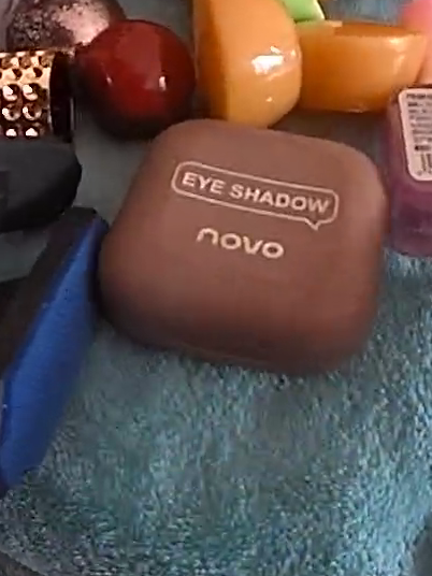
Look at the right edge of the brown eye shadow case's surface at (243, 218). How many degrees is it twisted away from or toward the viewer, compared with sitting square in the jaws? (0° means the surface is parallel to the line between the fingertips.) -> 3 deg away
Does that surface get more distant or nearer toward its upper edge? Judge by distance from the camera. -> More distant
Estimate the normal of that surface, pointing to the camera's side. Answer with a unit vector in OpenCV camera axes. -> (-0.01, -0.51, -0.86)
